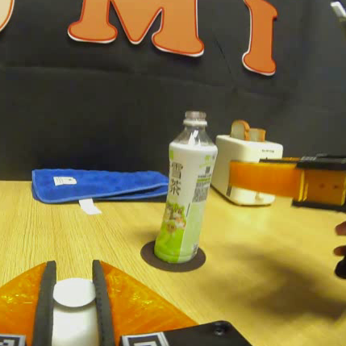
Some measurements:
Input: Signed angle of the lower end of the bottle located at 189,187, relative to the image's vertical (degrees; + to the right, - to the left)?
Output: -8
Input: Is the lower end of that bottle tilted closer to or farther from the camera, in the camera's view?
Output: farther
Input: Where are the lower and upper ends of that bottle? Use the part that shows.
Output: 173,263 and 195,111
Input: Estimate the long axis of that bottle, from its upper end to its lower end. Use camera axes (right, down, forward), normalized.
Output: x=-0.08, y=0.96, z=0.26
